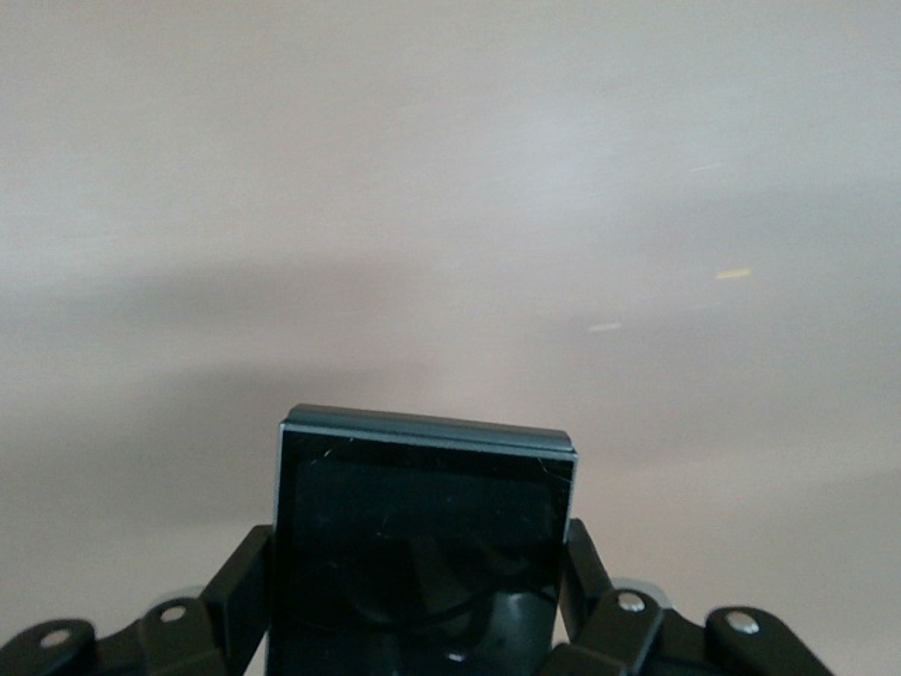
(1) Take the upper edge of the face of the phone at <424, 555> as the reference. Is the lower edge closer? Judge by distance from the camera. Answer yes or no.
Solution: no
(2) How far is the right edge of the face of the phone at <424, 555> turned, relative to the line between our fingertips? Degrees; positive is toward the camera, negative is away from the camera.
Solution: 0
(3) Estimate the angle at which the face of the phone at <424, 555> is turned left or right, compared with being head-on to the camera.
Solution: left by 3 degrees
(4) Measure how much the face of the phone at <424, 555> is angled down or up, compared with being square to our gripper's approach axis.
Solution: 0 degrees
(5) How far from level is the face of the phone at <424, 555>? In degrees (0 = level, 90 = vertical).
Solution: 8 degrees
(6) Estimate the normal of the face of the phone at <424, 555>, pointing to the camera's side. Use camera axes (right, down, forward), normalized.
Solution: (0.00, 0.12, -0.99)
